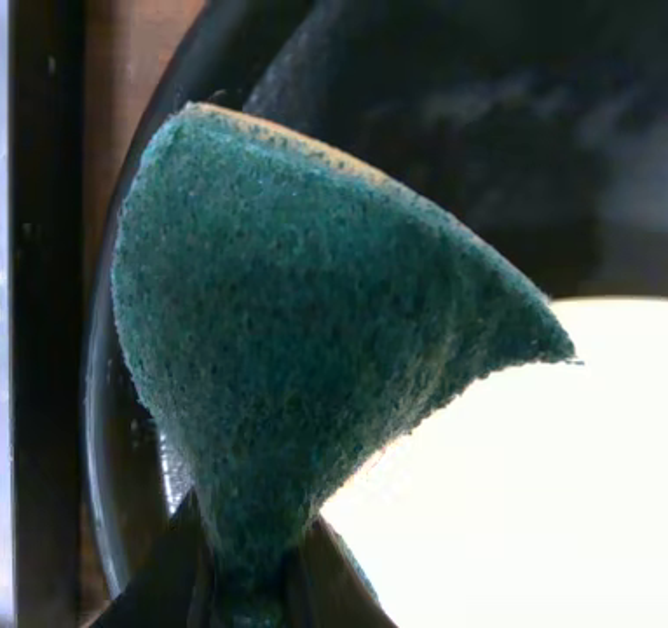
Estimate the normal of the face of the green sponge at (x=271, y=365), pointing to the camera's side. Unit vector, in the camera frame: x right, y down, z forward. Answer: x=0.15, y=0.05, z=-0.99
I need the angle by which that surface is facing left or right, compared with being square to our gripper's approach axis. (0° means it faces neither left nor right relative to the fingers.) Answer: 0 degrees
